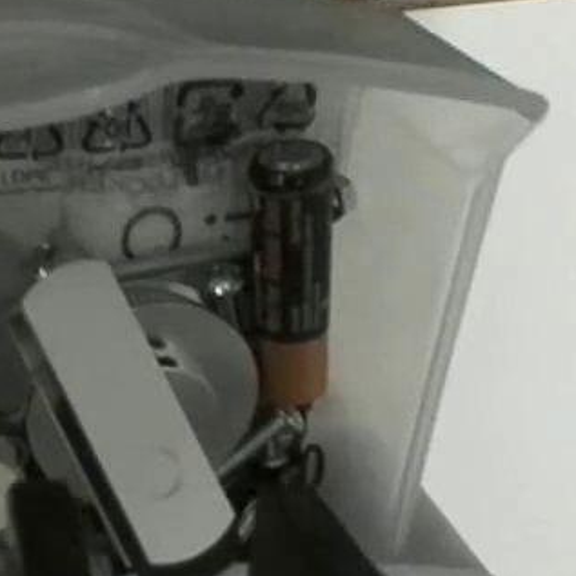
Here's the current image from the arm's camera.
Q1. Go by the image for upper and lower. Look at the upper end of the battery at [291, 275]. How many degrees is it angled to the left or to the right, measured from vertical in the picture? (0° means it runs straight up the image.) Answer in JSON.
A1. {"direction": "left", "degrees": 1}

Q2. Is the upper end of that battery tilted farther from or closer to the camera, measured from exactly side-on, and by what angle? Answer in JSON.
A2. {"direction": "closer", "degrees": 30}

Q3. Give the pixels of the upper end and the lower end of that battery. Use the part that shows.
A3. [288, 138] and [294, 408]

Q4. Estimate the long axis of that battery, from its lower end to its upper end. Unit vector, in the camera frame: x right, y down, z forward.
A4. x=-0.03, y=-0.86, z=-0.50

